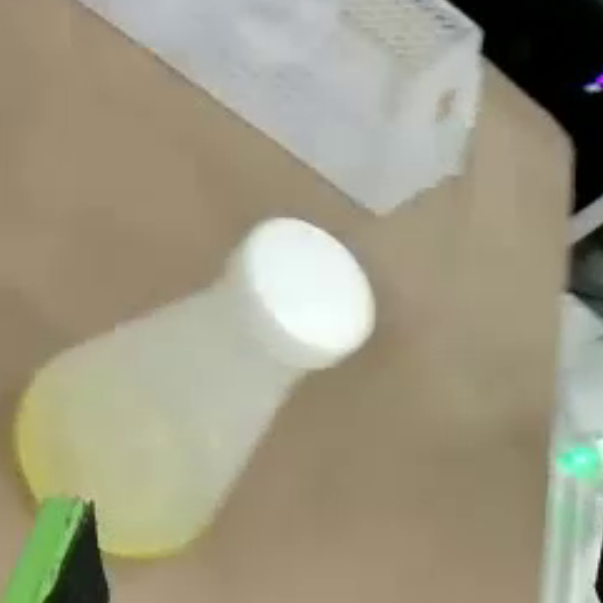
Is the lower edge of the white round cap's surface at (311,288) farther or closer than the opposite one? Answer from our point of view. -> closer
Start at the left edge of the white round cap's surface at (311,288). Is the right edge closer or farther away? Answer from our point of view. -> farther away
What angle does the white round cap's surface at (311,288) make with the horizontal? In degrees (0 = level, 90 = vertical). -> 3 degrees
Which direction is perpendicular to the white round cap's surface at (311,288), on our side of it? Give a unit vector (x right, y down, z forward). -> (0.56, -0.45, -0.70)
